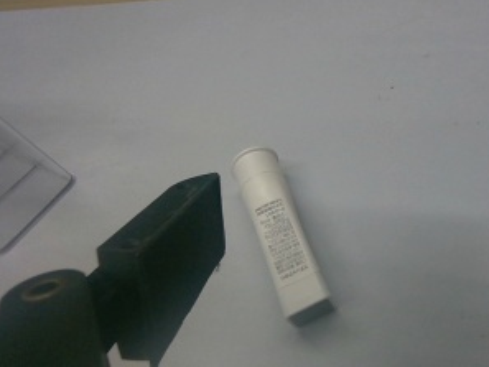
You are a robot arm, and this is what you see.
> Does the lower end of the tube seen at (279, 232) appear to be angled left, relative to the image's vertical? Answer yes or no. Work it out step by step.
Ends: lower (313, 319); upper (248, 149)
Result: no
